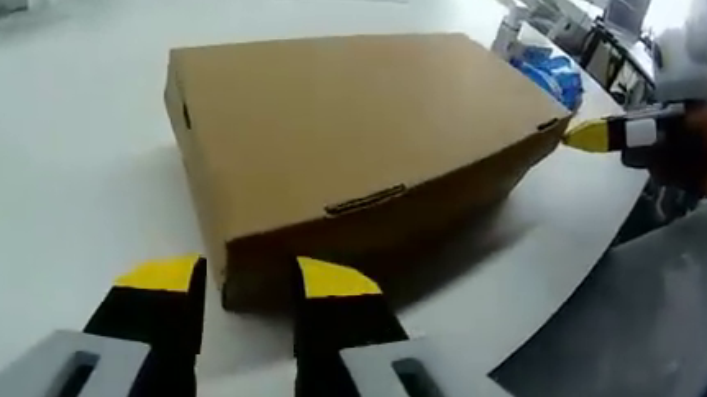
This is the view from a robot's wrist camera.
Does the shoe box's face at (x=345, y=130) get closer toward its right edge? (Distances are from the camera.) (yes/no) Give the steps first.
Normal (right, down, forward): (0.30, -0.59, -0.75)
Result: no
